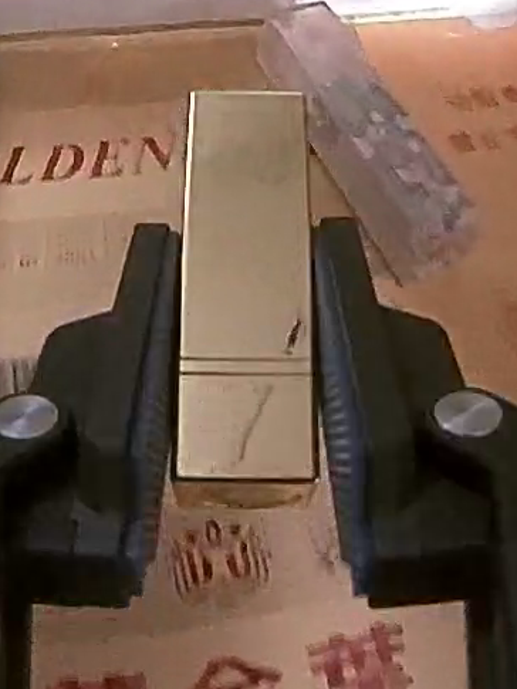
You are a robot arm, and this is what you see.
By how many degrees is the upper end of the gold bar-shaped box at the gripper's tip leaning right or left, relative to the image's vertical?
1 deg left
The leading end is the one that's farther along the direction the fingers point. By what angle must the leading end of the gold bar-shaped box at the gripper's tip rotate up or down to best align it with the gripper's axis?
Turn it 36 deg down
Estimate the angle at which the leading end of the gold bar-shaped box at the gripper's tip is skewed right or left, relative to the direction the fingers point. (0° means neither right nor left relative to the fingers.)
1 deg left
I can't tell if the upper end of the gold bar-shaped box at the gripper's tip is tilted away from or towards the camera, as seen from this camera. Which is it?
Away
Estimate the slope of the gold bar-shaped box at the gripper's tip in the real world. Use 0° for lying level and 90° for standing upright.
3 deg
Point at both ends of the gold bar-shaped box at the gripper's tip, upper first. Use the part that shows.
(241, 91) and (248, 500)
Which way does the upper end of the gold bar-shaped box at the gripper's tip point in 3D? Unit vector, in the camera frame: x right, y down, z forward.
x=-0.02, y=-0.96, z=0.29
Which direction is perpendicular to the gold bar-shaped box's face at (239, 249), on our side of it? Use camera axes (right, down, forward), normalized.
x=0.05, y=-0.32, z=-0.95
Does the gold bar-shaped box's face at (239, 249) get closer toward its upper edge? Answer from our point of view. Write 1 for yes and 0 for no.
0
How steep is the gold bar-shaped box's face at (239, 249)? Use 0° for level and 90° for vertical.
6 deg
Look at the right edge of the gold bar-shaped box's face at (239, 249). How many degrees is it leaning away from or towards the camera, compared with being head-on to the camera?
2 deg away
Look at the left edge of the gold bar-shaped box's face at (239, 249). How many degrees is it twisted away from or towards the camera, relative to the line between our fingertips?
2 deg towards
